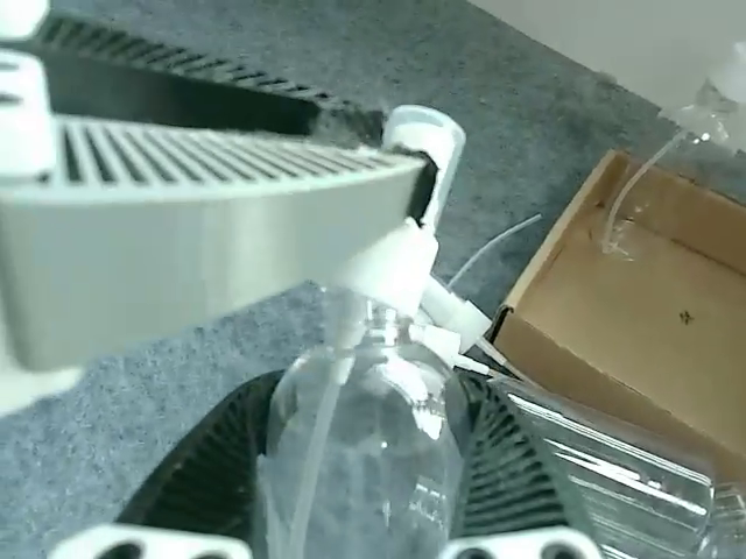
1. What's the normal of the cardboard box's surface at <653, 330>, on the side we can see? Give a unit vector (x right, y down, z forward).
(0.07, -0.63, -0.77)
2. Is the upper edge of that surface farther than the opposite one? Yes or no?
Yes.
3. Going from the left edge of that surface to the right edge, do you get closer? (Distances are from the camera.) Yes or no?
No.
